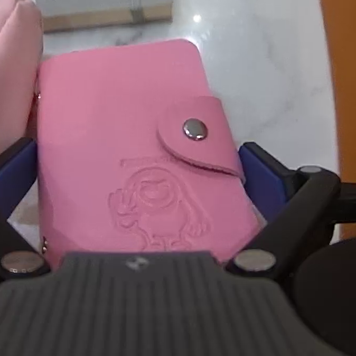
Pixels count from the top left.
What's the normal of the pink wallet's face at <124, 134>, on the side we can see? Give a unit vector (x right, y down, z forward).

[0.06, -0.49, -0.87]

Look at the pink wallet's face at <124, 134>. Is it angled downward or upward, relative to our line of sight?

Up.

